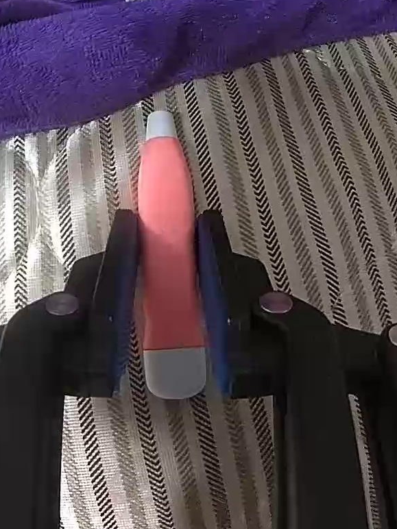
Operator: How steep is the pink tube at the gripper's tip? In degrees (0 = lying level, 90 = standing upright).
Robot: 3°
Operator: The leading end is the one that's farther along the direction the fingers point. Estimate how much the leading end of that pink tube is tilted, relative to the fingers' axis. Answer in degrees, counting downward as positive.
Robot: -48
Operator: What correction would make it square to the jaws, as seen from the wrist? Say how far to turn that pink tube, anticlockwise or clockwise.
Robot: turn it clockwise by 4°
